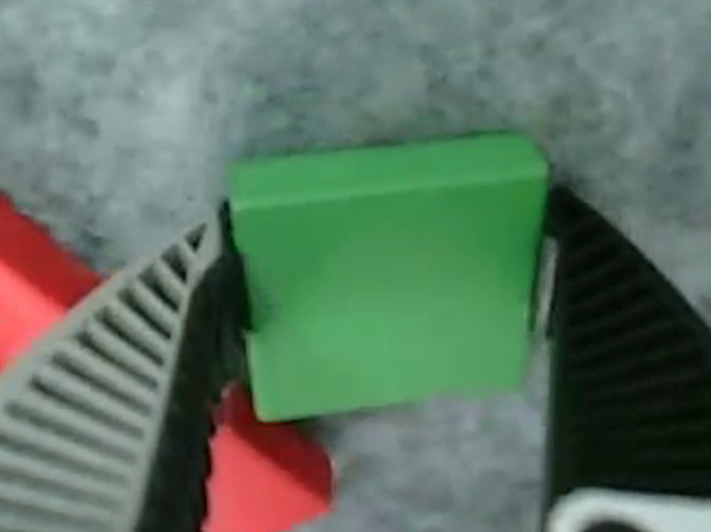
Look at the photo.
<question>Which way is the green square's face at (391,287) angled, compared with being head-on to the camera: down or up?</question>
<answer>down</answer>
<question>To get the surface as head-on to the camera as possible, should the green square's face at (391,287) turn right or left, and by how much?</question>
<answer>turn it left by 4°</answer>
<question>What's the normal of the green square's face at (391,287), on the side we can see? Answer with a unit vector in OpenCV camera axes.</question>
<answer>x=0.02, y=0.70, z=-0.71</answer>
